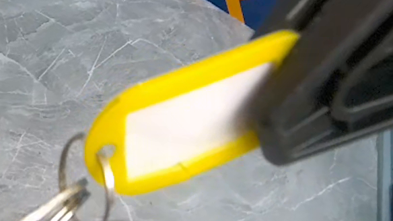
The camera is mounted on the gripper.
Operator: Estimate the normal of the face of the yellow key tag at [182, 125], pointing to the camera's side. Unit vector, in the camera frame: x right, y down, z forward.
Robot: x=0.60, y=0.46, z=-0.66
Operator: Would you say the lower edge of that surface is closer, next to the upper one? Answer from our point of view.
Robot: no
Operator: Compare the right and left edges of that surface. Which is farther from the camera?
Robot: right
